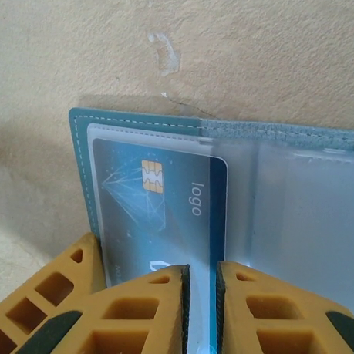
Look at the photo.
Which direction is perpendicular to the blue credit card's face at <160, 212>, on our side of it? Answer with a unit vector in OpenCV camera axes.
x=-0.52, y=0.34, z=-0.78

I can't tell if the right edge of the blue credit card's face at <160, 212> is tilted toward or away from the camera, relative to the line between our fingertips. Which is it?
toward

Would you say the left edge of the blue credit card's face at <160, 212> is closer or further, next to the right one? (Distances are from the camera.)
further

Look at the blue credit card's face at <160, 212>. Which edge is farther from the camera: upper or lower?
lower

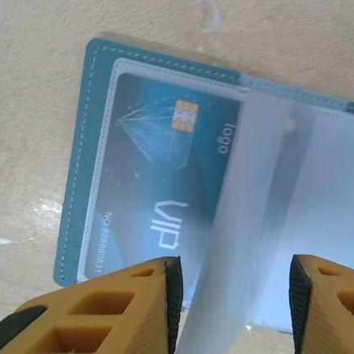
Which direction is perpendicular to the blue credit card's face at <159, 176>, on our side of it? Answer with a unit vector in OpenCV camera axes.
x=-0.16, y=0.27, z=-0.95

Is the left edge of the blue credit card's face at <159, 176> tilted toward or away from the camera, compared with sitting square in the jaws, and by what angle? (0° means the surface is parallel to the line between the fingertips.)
1 degree toward

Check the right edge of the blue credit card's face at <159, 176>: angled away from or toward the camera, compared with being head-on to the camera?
toward

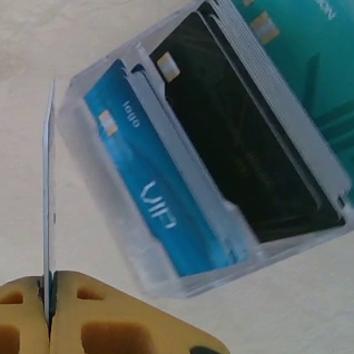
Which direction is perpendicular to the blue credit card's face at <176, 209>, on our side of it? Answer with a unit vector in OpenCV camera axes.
x=-0.56, y=0.20, z=-0.80

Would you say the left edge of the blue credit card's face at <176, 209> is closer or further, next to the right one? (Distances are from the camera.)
further

